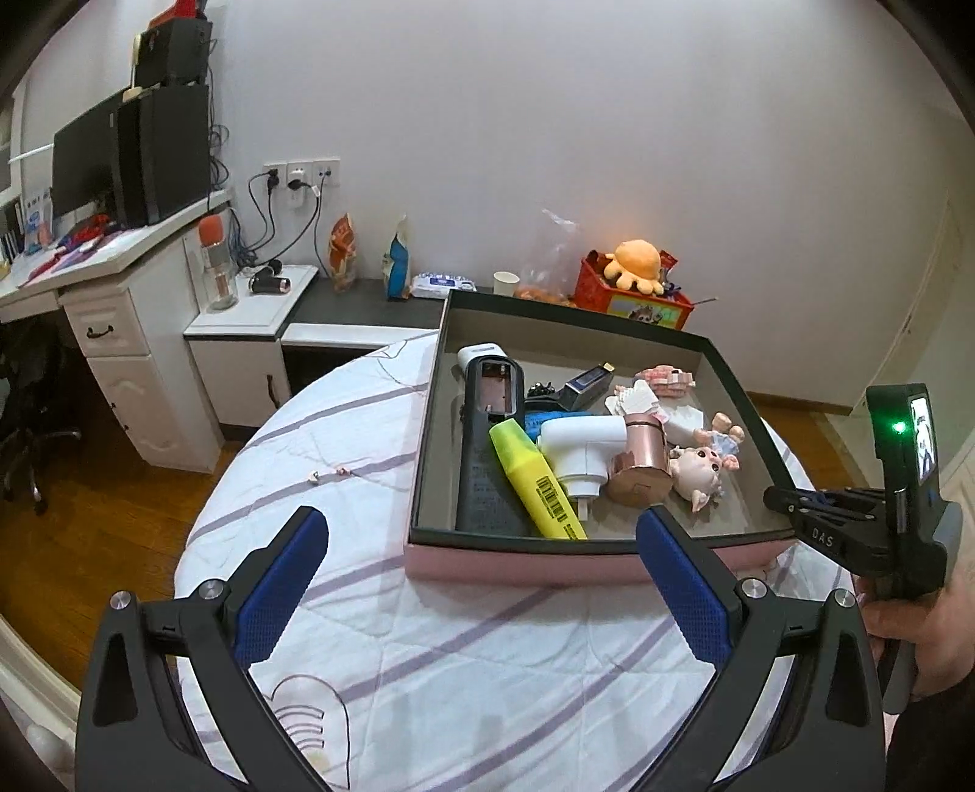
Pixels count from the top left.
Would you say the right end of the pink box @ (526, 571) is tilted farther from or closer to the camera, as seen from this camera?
Farther.
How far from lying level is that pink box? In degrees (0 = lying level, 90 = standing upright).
2 degrees.
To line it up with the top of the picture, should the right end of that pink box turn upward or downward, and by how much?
Turn it up by 2 degrees.
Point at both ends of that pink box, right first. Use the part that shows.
(650, 569) and (403, 560)
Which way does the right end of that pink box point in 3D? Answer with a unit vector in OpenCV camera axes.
[0.98, 0.15, 0.15]
